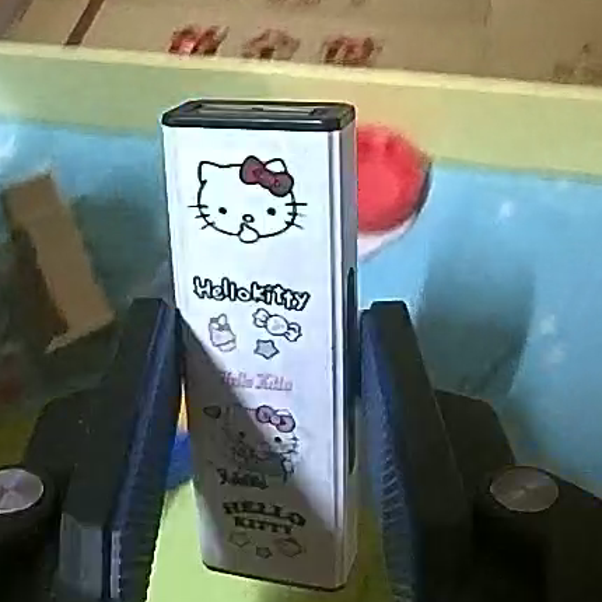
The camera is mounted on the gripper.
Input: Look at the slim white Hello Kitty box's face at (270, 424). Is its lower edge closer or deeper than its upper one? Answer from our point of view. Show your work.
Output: Normal (right, down, forward): x=-0.25, y=0.25, z=-0.94
Result: Deeper.
